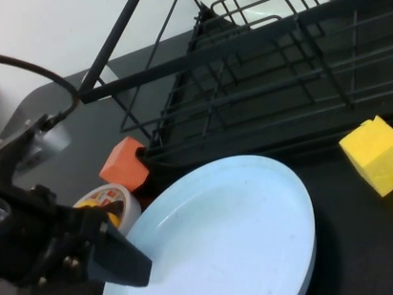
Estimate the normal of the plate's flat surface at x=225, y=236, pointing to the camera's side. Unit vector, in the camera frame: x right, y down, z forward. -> x=-0.54, y=-0.60, z=-0.59
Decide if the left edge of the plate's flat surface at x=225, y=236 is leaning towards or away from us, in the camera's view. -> Away from us.
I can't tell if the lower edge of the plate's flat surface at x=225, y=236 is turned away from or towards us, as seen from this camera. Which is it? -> Towards us.
